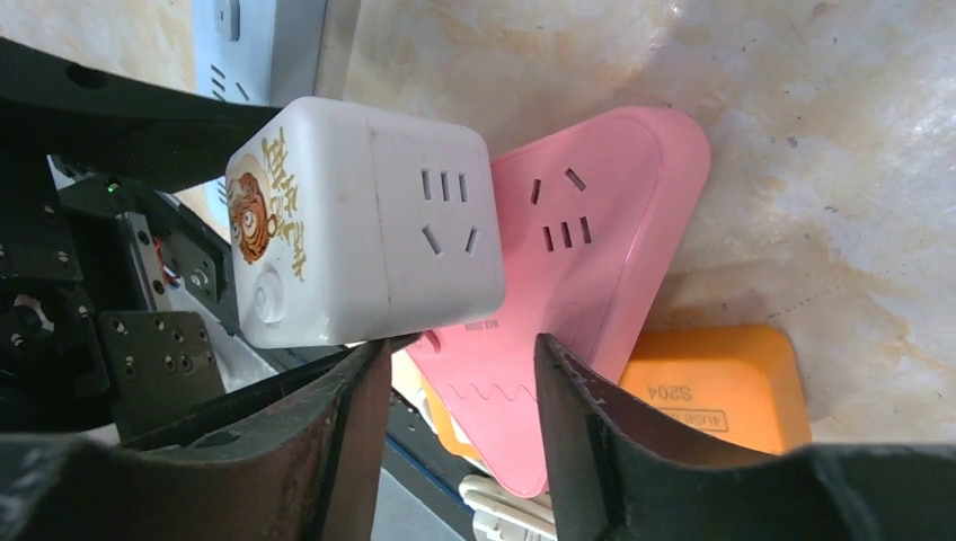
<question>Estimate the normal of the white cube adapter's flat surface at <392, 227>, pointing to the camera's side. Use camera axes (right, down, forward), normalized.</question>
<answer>x=0.63, y=-0.10, z=-0.77</answer>
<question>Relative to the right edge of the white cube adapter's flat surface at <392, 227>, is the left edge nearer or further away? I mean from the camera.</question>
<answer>nearer</answer>
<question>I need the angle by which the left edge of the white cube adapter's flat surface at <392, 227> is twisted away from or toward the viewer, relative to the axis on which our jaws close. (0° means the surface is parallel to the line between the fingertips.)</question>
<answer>38 degrees toward</answer>
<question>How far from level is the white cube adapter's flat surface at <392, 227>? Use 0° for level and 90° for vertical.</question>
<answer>83 degrees</answer>
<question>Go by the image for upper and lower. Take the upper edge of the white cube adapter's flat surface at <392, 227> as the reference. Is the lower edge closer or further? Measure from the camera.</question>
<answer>closer</answer>
